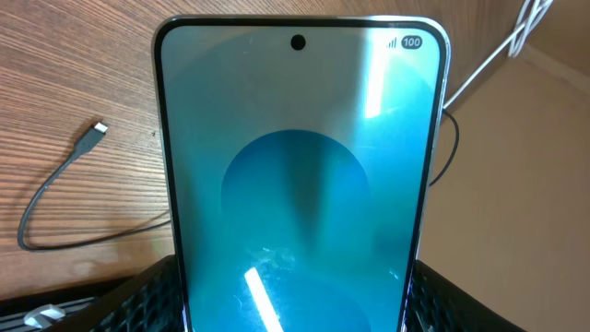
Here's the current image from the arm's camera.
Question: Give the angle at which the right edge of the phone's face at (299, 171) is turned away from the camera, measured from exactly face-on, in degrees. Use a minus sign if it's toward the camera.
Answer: -3

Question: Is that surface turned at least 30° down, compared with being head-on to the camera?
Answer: no

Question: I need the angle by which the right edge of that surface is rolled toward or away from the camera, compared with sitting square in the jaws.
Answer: 3° toward

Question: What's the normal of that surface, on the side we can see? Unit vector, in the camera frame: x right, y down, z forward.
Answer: x=-0.06, y=0.31, z=-0.95

